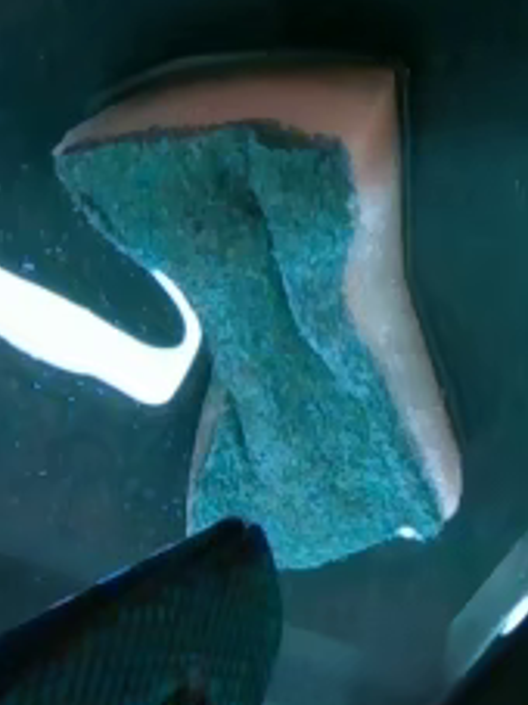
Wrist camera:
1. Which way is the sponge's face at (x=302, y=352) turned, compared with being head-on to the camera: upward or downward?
downward
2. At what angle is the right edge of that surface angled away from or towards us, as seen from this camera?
towards us by 5 degrees
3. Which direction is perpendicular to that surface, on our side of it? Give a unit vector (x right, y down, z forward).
(-0.10, 0.56, -0.82)
